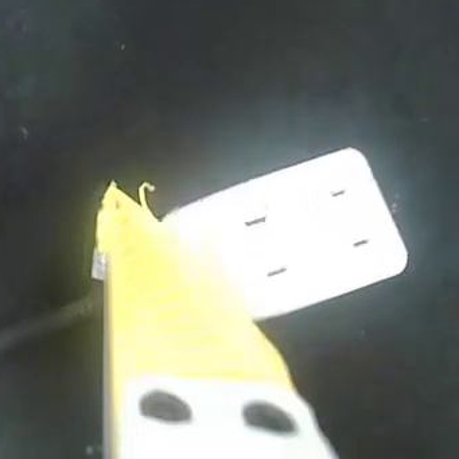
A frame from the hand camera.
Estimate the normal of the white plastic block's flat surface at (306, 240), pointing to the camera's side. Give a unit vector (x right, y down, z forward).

[0.34, -0.07, -0.94]

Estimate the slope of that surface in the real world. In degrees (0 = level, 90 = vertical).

3°

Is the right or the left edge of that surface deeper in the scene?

the right edge

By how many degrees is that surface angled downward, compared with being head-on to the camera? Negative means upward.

-4

